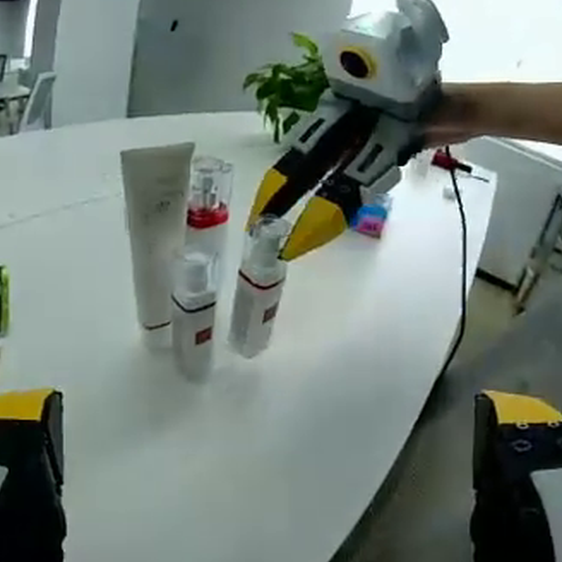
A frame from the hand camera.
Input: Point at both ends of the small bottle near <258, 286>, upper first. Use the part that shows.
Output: <270, 216> and <247, 357>
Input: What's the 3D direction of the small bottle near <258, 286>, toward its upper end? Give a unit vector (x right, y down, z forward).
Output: x=0.16, y=-0.82, z=-0.55
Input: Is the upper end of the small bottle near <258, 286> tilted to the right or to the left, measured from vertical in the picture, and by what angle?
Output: to the right by 9 deg
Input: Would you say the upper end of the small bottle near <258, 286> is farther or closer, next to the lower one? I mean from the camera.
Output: closer
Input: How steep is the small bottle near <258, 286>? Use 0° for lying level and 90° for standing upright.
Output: 89 deg
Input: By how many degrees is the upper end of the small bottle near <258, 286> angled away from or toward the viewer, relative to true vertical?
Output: 0 deg
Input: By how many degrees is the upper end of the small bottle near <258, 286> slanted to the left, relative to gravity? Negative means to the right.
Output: 1
